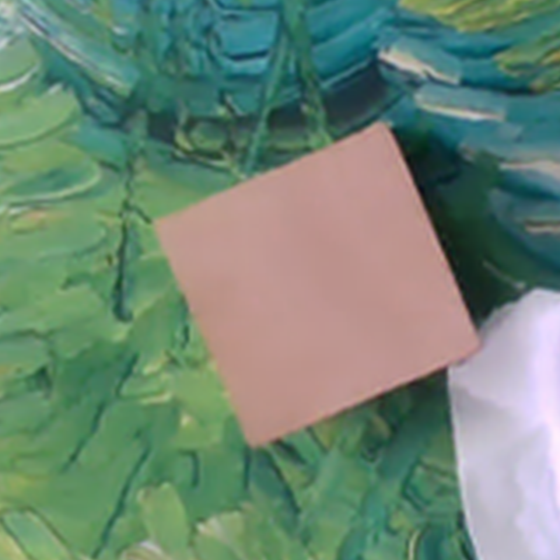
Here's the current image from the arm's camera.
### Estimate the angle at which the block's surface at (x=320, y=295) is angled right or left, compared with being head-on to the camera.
0°

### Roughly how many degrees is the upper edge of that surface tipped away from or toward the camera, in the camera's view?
toward by 2°

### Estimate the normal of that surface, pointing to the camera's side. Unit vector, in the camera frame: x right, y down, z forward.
(-0.03, 0.02, -1.00)

